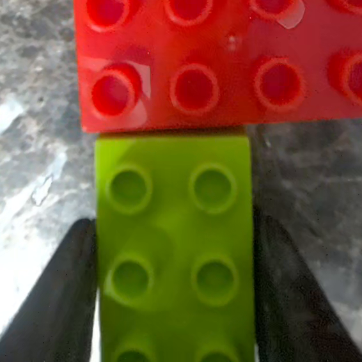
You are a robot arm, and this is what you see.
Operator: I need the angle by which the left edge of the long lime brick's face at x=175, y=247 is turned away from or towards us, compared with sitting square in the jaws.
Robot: Away by 3°.
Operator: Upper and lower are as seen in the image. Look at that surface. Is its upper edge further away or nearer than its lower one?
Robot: Nearer.
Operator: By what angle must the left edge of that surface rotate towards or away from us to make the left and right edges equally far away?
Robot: Turn it towards us by 3°.
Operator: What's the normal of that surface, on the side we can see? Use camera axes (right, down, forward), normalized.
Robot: [-0.04, 0.31, -0.95]
